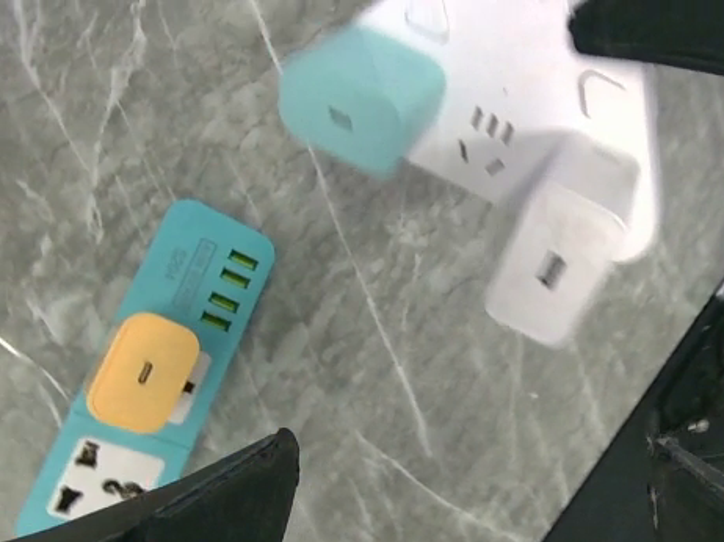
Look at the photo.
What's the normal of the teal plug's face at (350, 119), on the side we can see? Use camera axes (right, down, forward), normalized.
x=-0.45, y=0.48, z=-0.75
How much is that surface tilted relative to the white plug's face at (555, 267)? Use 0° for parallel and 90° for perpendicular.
12°.
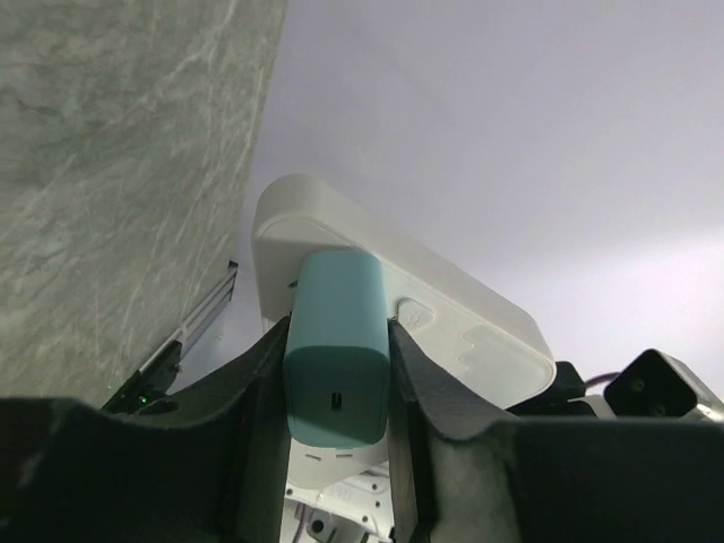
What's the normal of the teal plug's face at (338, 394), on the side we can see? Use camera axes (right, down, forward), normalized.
x=0.00, y=0.51, z=-0.86
